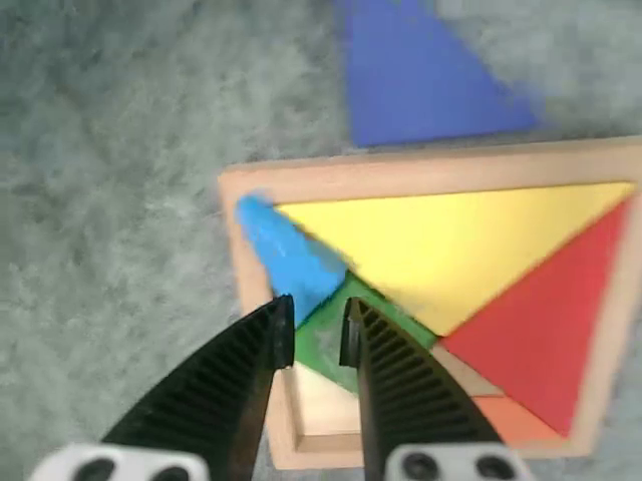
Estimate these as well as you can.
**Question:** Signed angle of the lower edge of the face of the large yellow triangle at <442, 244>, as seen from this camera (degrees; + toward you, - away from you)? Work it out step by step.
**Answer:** Normal (right, down, forward): (-0.04, 0.45, -0.89)
Result: -28

